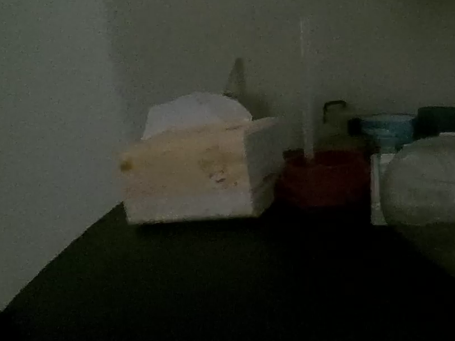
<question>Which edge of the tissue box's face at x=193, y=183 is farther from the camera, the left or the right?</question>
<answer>The left edge.</answer>
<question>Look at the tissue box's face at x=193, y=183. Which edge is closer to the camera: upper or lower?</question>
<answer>The upper edge.</answer>
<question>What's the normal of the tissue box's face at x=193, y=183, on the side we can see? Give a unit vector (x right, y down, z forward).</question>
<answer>(-0.43, 0.28, -0.86)</answer>
